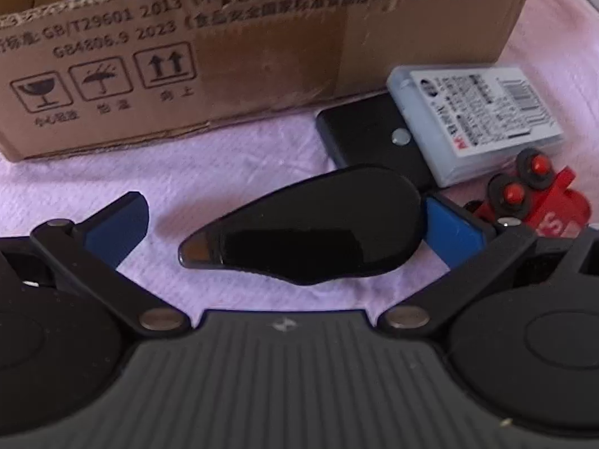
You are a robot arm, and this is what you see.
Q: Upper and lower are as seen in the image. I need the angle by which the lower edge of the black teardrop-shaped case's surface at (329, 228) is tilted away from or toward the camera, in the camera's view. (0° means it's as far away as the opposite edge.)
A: Toward the camera by 6°
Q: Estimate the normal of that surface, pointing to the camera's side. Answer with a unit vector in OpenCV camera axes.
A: x=-0.04, y=-0.11, z=-0.99
